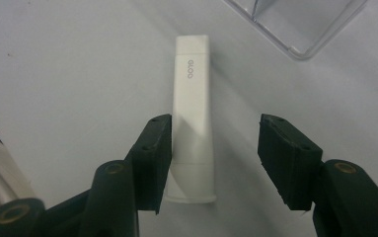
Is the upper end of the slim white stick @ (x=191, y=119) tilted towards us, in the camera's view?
No.
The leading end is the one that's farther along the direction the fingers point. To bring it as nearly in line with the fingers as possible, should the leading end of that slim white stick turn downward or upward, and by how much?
Turn it 60° down.
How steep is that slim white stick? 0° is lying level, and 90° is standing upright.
3°.
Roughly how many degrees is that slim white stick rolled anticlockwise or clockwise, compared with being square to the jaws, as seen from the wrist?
1° anticlockwise.
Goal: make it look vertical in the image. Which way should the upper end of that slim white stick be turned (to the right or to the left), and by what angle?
0°.
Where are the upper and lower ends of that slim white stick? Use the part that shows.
(x=191, y=35) and (x=192, y=203)
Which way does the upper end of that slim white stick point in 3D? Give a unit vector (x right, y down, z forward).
(0.00, -0.98, 0.21)
